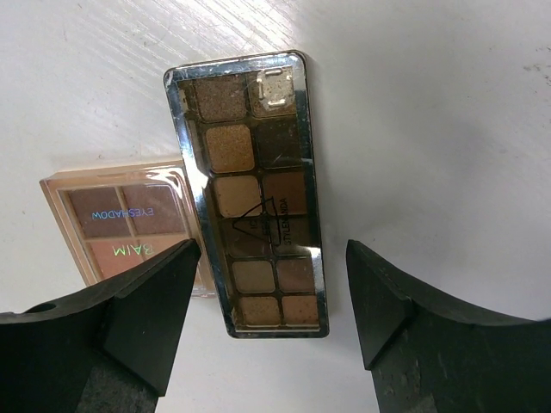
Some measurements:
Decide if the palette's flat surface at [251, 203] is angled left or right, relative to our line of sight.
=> left
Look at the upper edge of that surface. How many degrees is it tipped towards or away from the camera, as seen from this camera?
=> towards by 25°
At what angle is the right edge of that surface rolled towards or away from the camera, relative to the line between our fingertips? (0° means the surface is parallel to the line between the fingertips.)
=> towards by 5°
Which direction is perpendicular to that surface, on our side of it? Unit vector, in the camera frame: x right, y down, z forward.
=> (-0.11, 0.42, -0.90)
